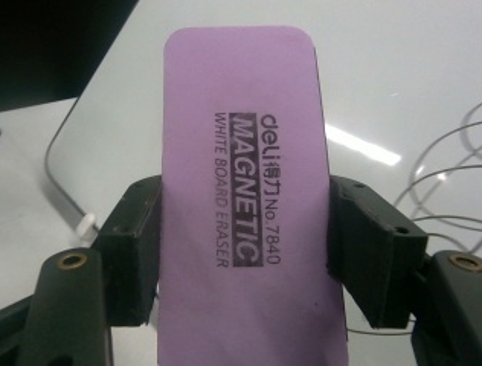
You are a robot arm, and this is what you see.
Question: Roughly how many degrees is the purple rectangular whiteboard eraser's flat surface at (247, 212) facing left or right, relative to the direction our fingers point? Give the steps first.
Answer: Normal (right, down, forward): x=0.04, y=-0.19, z=-0.98
Fingers: x=-0.08, y=-0.31, z=0.95
Result: 2 deg left

